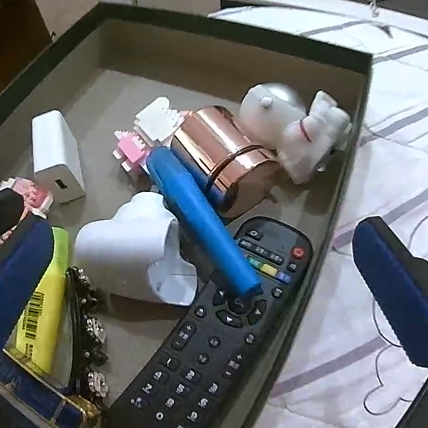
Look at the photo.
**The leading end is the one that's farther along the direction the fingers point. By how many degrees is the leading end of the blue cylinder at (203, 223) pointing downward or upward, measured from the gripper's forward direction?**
27 deg up

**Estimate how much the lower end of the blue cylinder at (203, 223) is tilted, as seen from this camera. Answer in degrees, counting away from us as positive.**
-28

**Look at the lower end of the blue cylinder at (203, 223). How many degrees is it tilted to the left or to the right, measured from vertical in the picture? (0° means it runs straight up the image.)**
34 deg right

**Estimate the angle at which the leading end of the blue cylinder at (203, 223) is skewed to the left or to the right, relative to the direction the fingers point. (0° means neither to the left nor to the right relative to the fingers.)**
32 deg left

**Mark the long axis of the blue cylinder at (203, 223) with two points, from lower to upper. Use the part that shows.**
(254, 296) and (154, 149)

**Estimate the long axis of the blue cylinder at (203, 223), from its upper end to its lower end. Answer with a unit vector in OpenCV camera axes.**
x=0.51, y=0.73, z=-0.45

